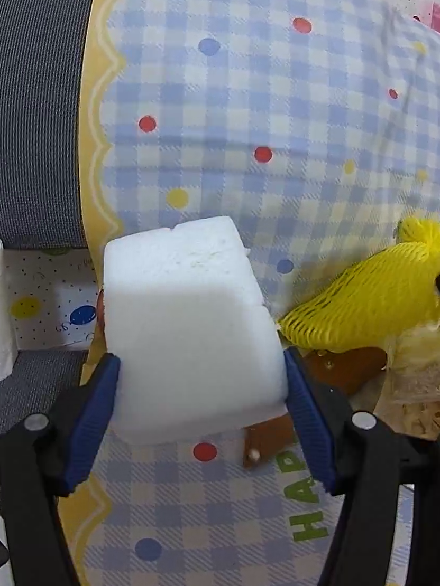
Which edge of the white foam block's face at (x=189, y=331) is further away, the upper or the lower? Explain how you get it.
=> Normal (right, down, forward): [-0.08, -0.58, -0.81]
Result: upper
